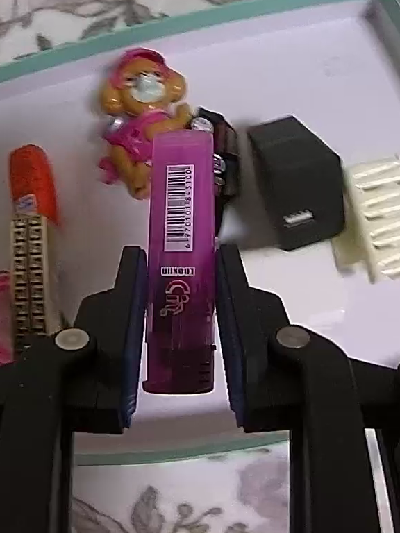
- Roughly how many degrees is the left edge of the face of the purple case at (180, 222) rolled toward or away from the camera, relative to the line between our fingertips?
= away from the camera by 6 degrees
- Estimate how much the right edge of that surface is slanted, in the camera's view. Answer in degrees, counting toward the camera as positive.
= 5
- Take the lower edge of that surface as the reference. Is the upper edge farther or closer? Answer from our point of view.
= farther
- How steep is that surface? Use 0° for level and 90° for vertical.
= 5 degrees
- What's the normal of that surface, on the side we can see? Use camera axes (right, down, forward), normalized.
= x=-0.04, y=-0.15, z=-0.99
